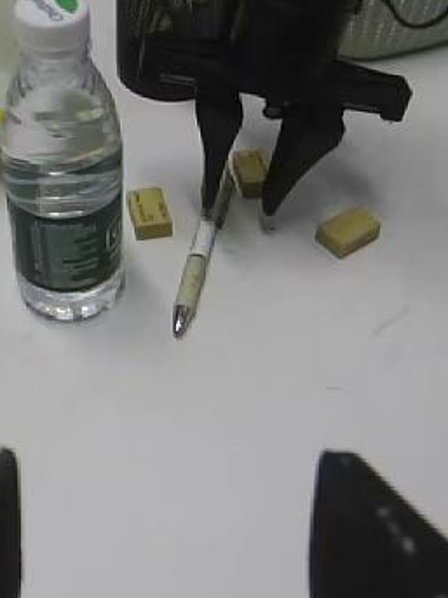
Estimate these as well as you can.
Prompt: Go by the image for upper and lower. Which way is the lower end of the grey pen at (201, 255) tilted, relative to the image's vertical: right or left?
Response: left

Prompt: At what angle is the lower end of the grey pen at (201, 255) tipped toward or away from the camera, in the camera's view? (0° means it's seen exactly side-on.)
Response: 43 degrees toward

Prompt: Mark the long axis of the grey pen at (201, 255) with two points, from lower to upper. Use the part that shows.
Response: (173, 336) and (229, 174)

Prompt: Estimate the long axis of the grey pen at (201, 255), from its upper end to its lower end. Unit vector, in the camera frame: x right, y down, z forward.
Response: [-0.22, 0.73, -0.65]

